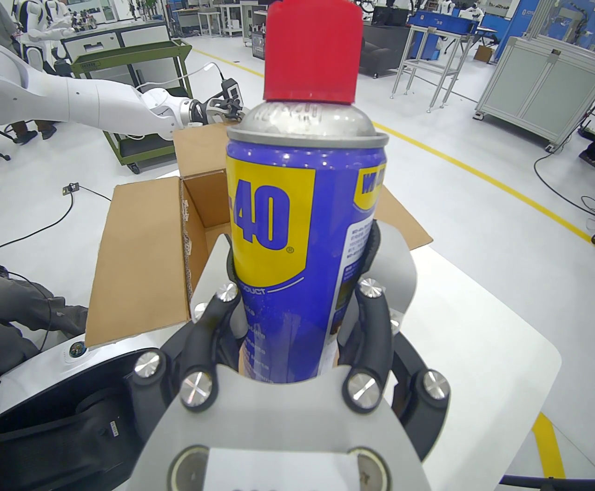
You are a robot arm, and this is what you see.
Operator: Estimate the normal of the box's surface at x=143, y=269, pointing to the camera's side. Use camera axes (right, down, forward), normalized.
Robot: [0.06, -0.59, -0.80]
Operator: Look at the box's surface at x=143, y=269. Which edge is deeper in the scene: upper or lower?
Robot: upper
